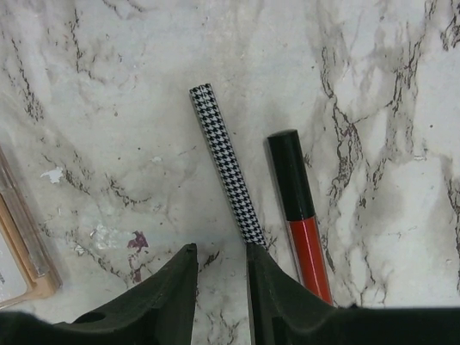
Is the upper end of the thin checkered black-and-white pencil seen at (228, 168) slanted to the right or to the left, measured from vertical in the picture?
Left.
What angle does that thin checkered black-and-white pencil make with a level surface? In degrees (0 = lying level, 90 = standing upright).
1°.
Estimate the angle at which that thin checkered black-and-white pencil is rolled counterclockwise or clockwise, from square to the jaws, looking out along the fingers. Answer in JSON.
{"direction": "CCW", "degrees": 21}
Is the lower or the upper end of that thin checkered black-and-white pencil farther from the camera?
Lower.
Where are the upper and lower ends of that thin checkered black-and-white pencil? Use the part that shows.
(198, 86) and (256, 247)
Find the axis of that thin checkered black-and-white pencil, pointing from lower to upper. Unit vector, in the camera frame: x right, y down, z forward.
[-0.33, -0.93, -0.16]
